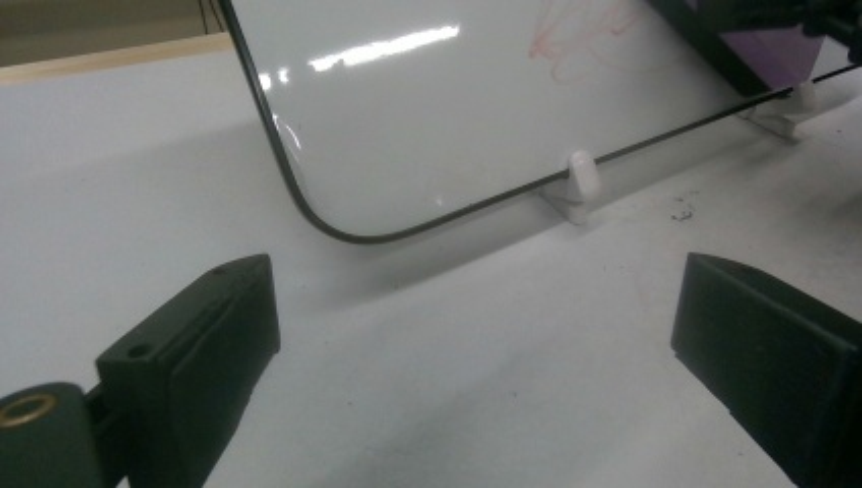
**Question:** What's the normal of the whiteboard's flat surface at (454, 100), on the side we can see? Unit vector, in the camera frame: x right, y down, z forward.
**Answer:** [0.37, 0.04, -0.93]

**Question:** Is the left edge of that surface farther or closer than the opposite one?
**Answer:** closer

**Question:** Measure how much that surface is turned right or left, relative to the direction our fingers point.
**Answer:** right by 22°

